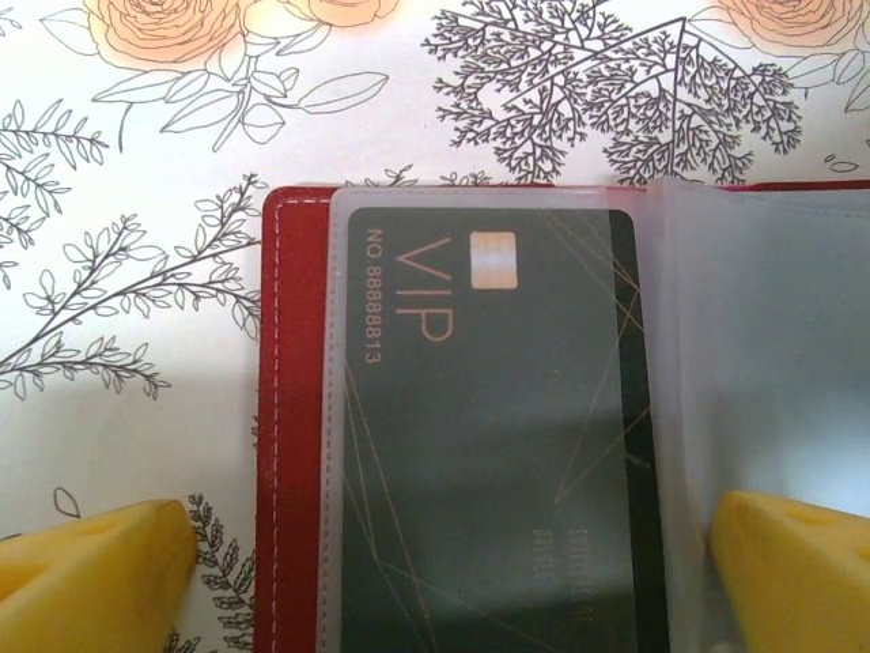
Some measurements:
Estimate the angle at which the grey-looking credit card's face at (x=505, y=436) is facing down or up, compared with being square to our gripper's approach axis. 38 deg up
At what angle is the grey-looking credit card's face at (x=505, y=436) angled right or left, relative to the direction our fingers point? 4 deg right
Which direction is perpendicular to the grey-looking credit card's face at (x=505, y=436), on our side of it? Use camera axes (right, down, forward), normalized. x=0.02, y=-0.22, z=-0.98
